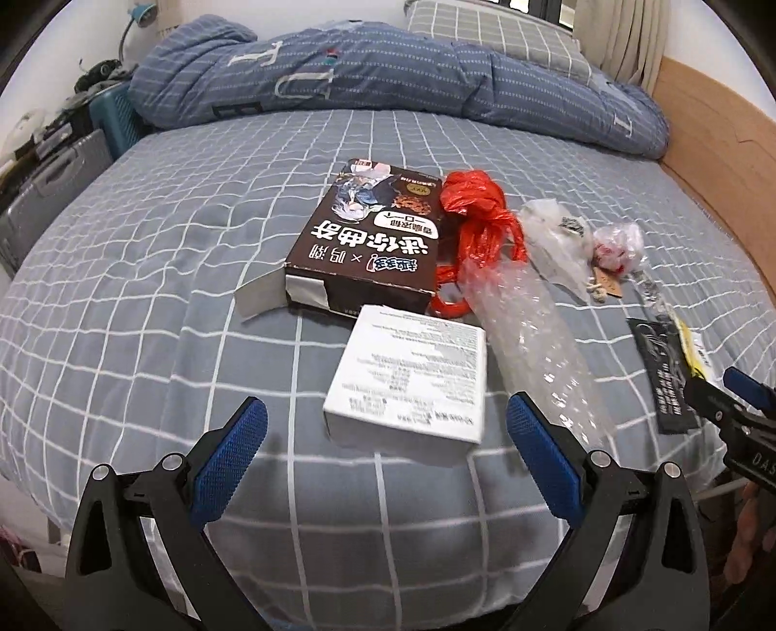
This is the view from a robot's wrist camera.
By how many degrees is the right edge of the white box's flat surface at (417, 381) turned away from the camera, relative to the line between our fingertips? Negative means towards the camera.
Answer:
3
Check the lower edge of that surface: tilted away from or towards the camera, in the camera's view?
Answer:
Towards.
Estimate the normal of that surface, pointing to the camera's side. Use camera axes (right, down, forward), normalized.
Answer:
[0.07, -0.69, -0.72]
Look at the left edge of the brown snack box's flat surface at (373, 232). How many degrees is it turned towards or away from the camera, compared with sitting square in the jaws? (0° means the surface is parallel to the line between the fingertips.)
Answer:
5 degrees towards.
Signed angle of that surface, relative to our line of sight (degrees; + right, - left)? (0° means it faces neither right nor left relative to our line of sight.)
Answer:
7
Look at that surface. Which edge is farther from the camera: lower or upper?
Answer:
Upper.
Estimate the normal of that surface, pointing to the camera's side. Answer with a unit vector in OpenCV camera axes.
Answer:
[0.11, -0.57, -0.81]
